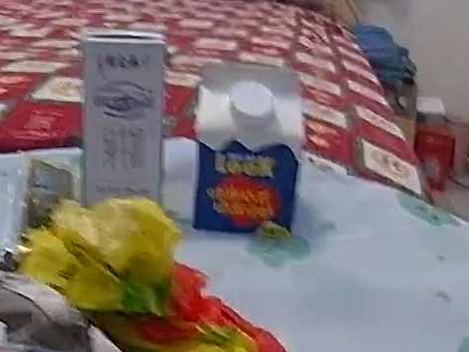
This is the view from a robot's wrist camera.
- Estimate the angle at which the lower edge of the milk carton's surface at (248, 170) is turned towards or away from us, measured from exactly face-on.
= 24 degrees away
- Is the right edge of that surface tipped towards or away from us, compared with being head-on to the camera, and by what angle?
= 3 degrees away
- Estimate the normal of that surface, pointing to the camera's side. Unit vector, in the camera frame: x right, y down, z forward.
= x=0.02, y=0.42, z=-0.91
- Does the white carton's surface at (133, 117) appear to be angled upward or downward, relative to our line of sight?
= down
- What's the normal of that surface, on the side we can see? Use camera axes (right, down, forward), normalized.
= x=0.11, y=0.38, z=-0.92
